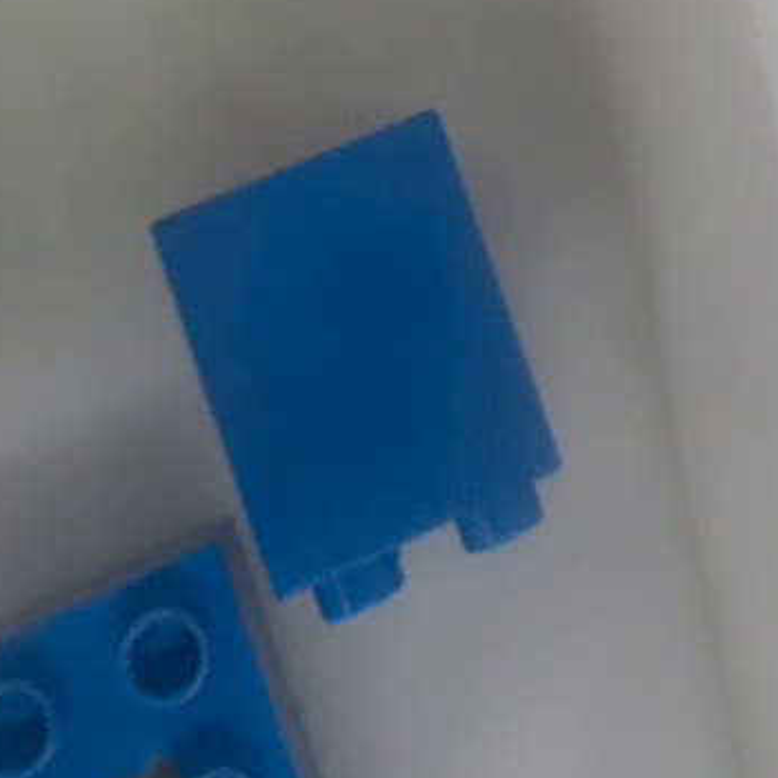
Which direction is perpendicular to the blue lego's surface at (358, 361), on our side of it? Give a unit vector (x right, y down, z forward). (0.00, 0.06, -1.00)
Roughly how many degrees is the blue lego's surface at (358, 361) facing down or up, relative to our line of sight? 2 deg down
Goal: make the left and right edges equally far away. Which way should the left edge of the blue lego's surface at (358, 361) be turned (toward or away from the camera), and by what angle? Turn it 1 deg toward the camera
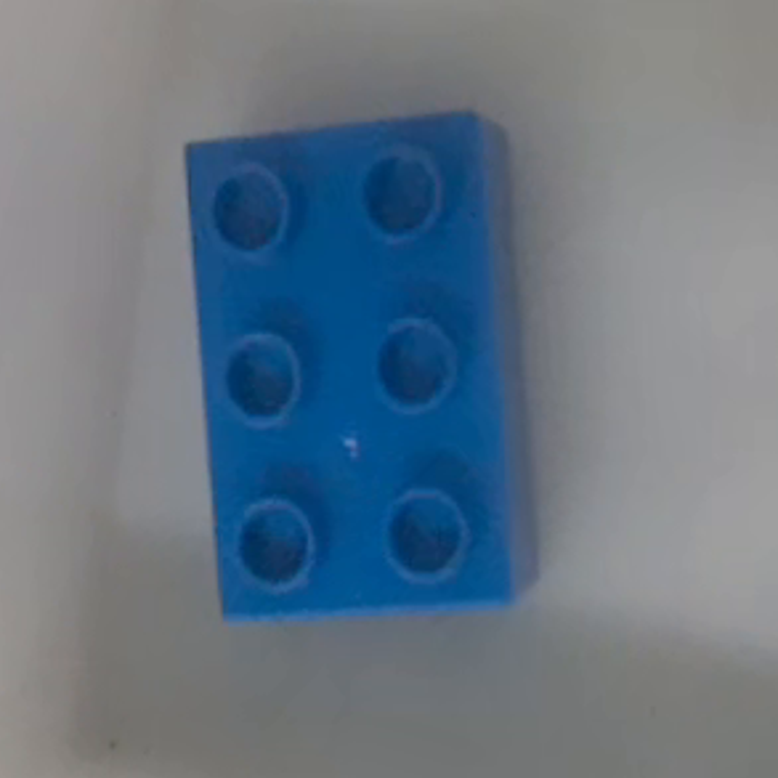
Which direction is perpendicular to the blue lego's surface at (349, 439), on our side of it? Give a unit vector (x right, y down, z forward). (-0.22, 0.02, -0.98)
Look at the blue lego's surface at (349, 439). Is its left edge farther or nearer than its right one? Farther
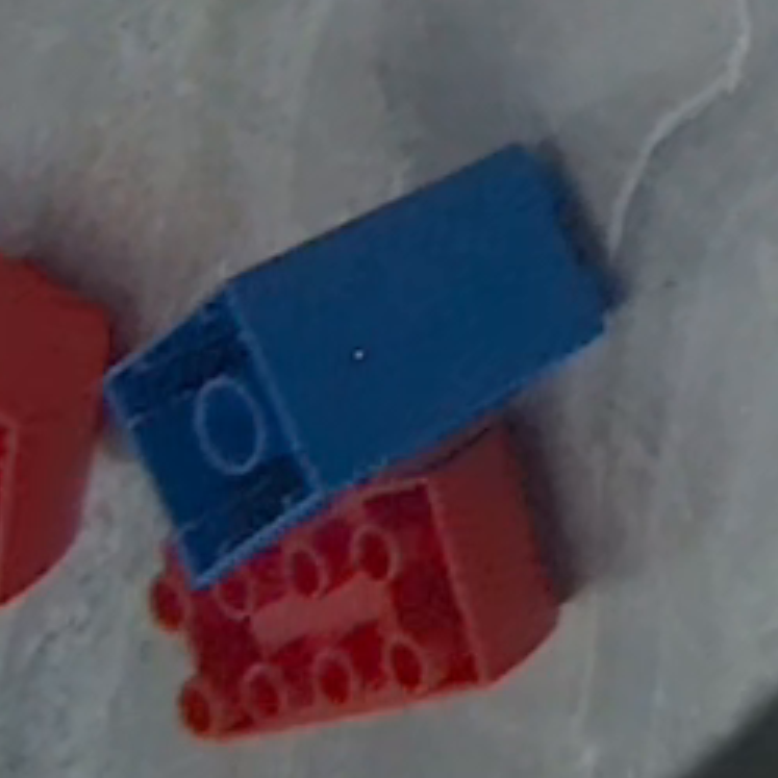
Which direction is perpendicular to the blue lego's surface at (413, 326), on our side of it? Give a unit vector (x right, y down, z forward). (0.39, -0.26, -0.88)
